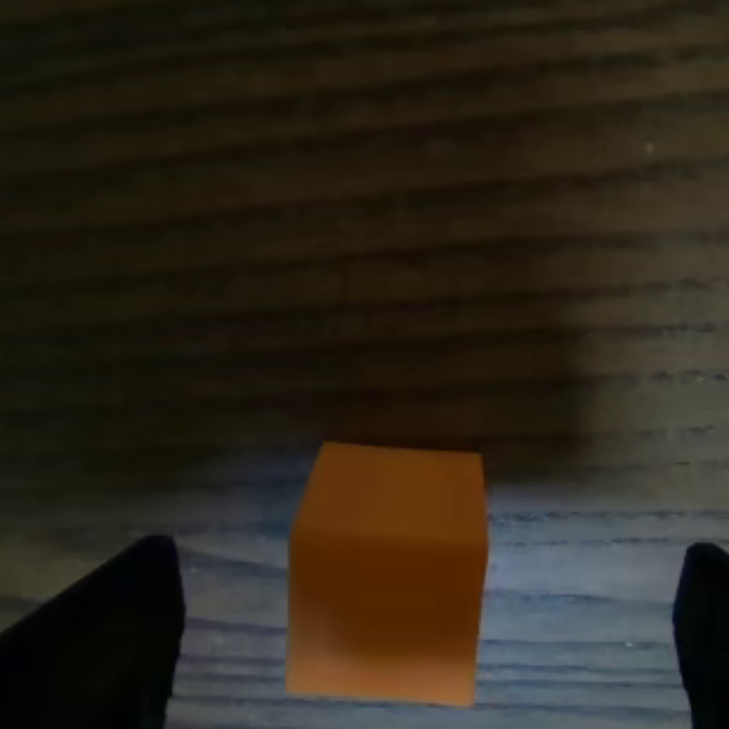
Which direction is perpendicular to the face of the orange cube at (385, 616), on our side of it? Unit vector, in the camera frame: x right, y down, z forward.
x=-0.07, y=0.17, z=-0.98
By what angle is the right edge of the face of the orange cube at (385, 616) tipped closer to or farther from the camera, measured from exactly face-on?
3 degrees closer to the camera
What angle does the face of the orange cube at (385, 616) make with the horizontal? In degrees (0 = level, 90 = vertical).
9 degrees
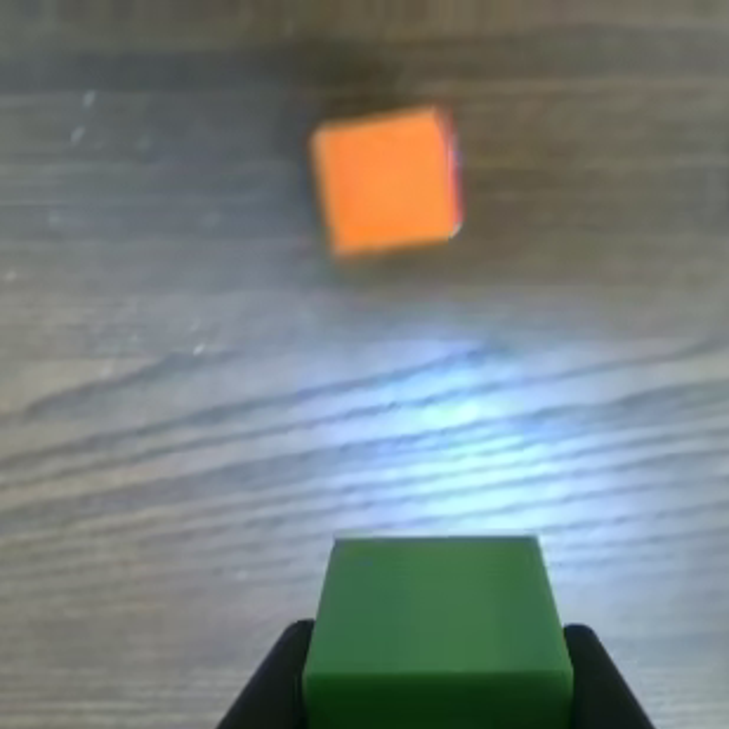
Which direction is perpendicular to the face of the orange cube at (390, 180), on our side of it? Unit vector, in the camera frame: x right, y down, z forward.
x=-0.11, y=0.30, z=-0.95
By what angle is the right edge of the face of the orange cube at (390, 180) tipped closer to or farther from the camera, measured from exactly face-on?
5 degrees closer to the camera
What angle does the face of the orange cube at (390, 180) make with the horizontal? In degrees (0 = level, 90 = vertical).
5 degrees
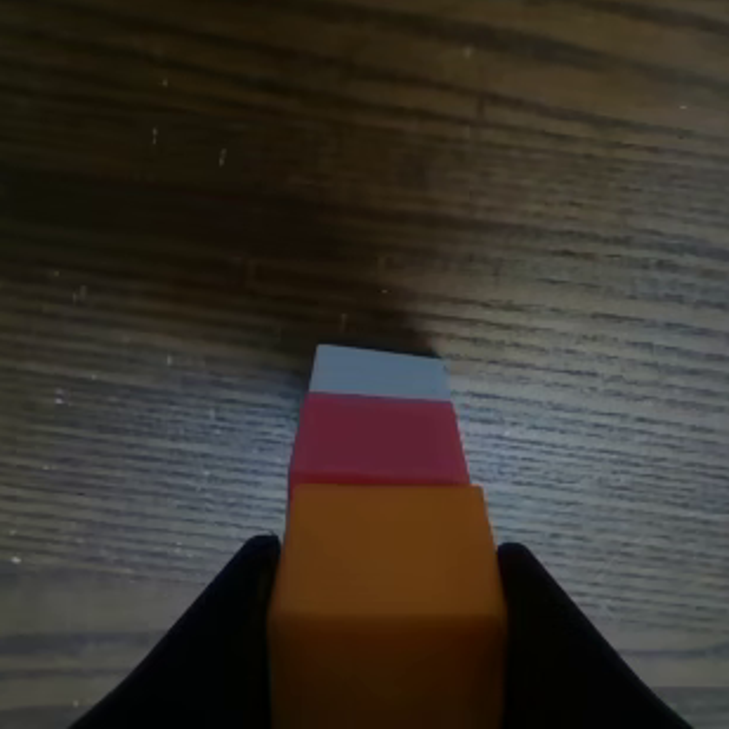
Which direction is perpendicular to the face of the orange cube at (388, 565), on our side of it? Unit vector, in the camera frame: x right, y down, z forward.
x=0.02, y=-0.88, z=-0.47
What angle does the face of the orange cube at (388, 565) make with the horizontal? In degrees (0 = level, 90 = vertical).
84 degrees
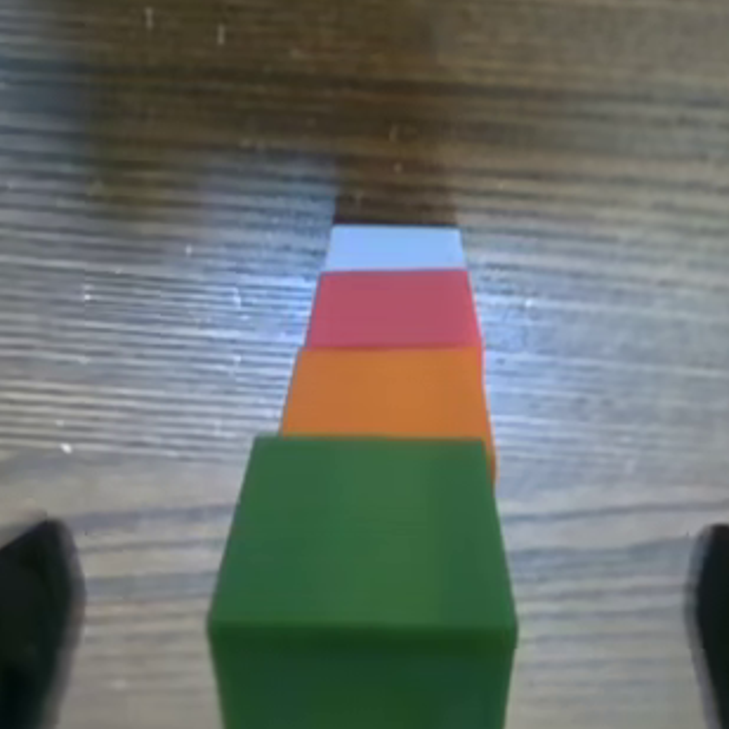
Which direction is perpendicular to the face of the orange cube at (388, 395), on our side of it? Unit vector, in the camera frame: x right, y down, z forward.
x=0.00, y=-0.84, z=-0.54
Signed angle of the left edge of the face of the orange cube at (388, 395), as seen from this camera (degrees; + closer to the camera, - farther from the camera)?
1
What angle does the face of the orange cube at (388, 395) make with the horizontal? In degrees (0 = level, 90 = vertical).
88 degrees
